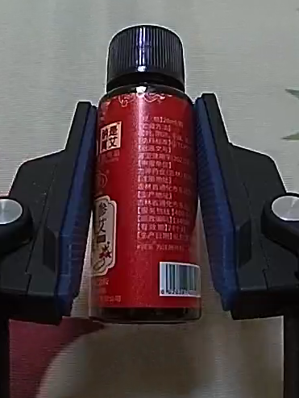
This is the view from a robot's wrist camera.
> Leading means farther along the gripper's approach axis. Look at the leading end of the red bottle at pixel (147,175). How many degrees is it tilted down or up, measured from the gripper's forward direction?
35 degrees up
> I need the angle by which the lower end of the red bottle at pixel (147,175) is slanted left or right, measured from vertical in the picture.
1 degree right
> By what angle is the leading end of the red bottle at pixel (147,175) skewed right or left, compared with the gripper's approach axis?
1 degree left
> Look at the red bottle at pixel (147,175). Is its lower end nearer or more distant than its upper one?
nearer
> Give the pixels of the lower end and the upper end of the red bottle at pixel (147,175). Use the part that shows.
(149,322) and (144,25)
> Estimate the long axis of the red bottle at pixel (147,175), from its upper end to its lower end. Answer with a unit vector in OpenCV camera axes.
[0.02, 0.96, -0.27]
